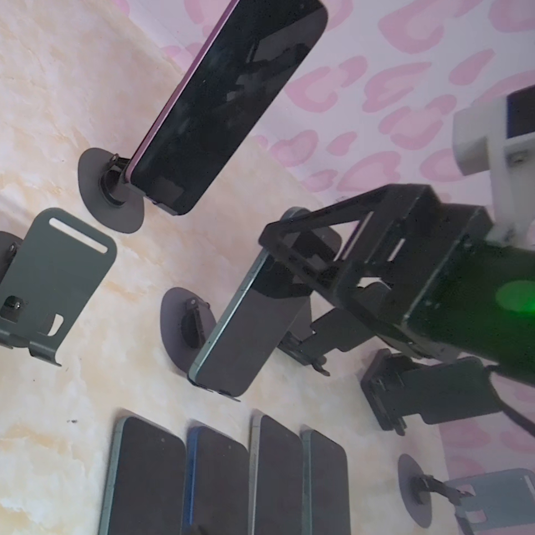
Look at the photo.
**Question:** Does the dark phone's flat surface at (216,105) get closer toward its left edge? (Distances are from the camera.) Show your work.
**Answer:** Normal (right, down, forward): x=0.58, y=0.51, z=-0.64
Result: yep

